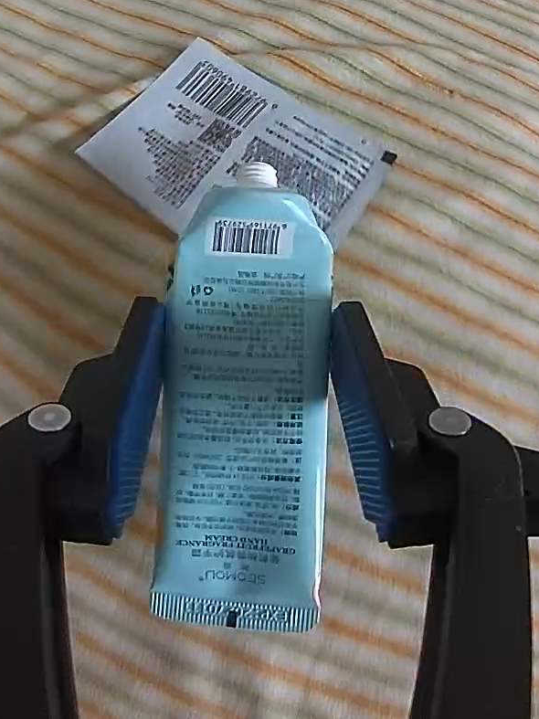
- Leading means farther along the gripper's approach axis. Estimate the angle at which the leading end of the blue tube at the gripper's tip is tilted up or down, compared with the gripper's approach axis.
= 51 degrees up
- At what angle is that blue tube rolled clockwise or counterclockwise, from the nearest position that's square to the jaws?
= 3 degrees clockwise
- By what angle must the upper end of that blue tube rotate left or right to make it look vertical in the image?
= turn it 2 degrees left
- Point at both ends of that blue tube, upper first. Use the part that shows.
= (255, 161) and (238, 633)
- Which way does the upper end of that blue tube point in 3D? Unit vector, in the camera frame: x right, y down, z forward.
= [0.02, -1.00, 0.08]
